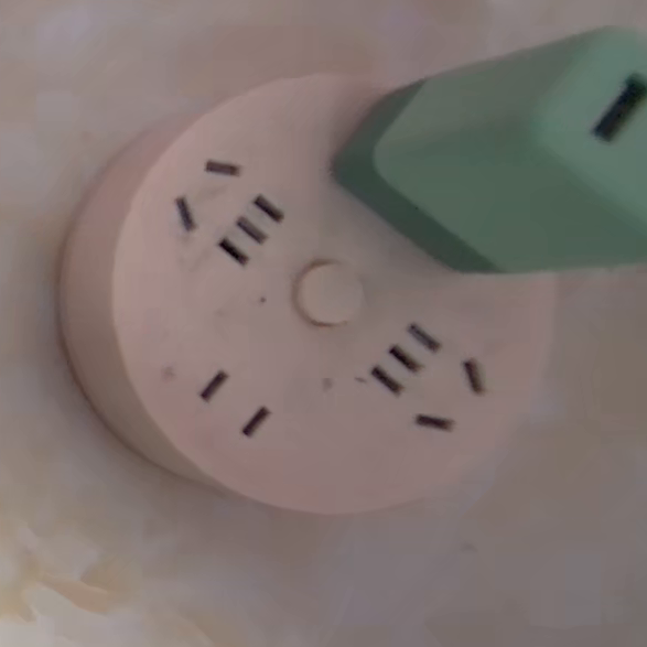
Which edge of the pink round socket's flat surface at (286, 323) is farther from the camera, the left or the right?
The right edge.
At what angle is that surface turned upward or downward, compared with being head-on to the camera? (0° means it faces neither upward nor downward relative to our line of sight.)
Downward by 1 degree.
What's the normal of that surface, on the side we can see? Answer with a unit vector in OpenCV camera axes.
x=0.61, y=0.02, z=-0.79
